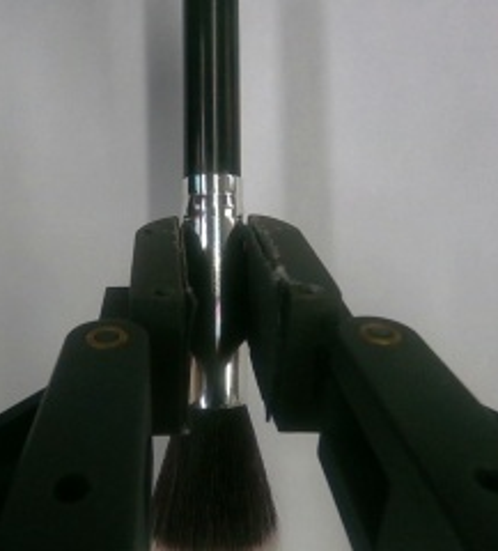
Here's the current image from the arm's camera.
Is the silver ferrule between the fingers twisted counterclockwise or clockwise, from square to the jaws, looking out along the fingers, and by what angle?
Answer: counterclockwise by 2°
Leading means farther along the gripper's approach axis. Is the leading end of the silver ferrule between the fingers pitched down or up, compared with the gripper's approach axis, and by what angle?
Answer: up by 69°
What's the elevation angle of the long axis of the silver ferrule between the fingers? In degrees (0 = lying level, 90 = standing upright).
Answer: 2°
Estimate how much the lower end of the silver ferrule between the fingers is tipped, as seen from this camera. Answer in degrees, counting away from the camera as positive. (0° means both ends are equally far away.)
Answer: -1
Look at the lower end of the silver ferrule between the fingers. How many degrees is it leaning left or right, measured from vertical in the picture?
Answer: right by 2°
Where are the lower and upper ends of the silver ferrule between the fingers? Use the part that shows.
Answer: 214,407 and 207,175
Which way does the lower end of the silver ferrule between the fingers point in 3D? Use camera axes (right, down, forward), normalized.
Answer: x=0.03, y=1.00, z=-0.04
